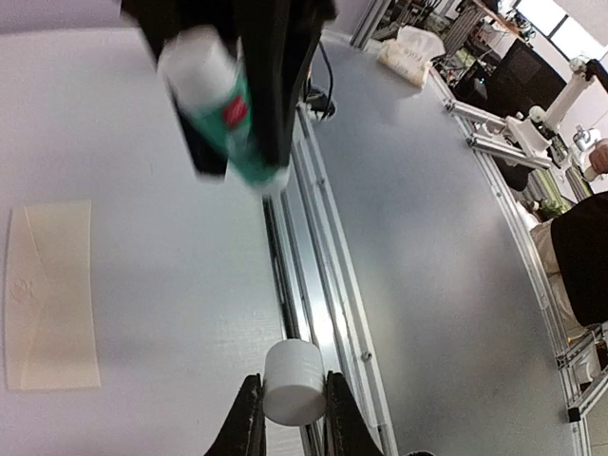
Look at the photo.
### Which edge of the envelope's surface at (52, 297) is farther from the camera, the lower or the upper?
Upper

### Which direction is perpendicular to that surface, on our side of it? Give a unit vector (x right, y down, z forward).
[0.34, -0.47, -0.82]

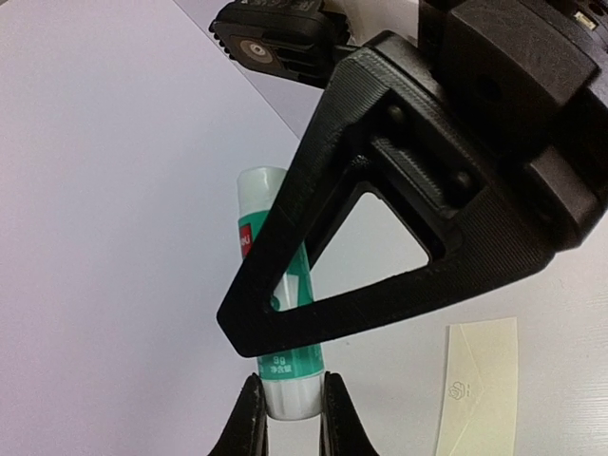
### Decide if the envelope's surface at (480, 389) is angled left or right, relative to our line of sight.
Left

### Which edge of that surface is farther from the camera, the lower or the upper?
Upper

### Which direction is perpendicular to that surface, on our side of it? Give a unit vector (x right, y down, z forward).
[-0.59, -0.59, -0.55]

